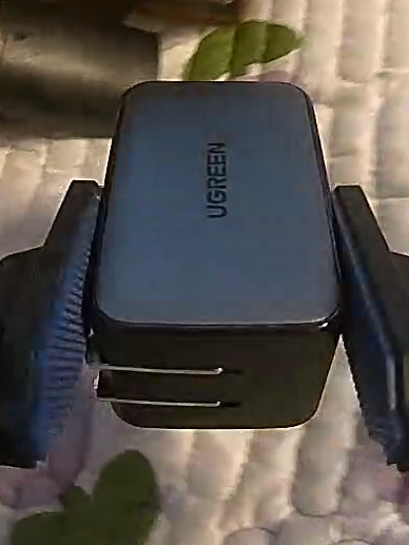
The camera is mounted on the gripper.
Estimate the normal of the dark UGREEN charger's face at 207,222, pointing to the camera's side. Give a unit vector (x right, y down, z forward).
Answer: [-0.01, -0.55, -0.83]
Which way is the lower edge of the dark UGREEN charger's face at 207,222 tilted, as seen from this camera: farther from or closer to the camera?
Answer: Closer
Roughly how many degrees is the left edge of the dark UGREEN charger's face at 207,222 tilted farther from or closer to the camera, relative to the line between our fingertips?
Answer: 0 degrees
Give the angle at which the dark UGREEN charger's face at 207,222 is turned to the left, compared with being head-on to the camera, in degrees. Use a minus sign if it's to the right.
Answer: 1
